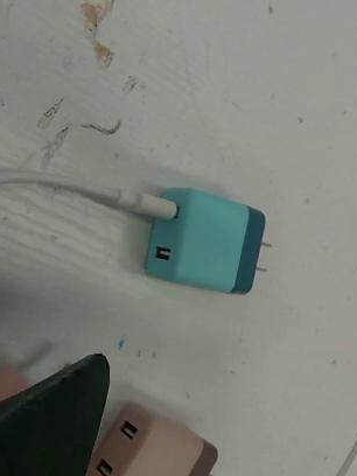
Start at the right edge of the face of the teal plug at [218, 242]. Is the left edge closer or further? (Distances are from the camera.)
Closer.
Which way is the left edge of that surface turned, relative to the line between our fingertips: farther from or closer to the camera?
Closer.
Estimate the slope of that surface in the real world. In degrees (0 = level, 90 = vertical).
4 deg.
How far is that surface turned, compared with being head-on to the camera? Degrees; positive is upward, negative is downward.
-6
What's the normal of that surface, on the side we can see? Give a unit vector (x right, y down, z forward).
[0.48, 0.07, -0.87]
